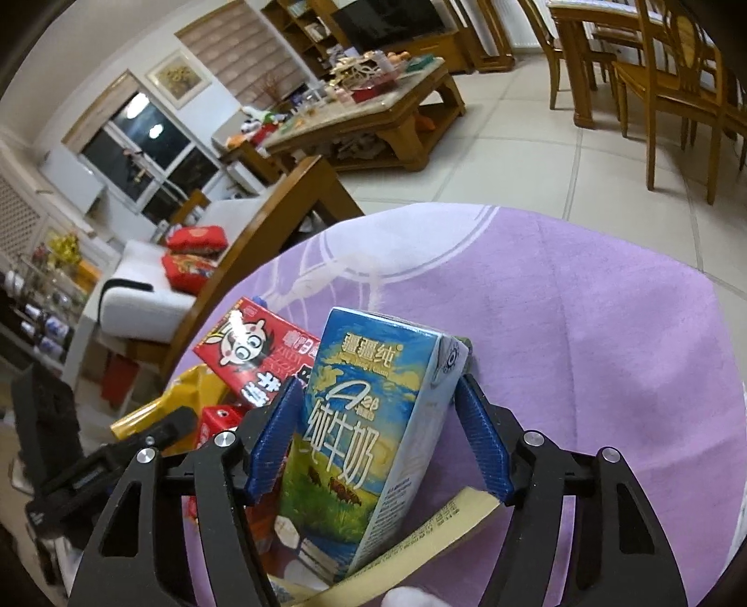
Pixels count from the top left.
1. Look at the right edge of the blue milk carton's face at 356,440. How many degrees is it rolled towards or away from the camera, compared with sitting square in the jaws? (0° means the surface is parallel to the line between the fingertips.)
towards by 30 degrees
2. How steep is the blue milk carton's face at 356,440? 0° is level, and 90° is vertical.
11 degrees
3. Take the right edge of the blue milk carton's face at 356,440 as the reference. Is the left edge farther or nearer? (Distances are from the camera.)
farther
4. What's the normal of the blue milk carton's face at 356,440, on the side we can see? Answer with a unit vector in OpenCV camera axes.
(-0.50, -0.27, -0.82)
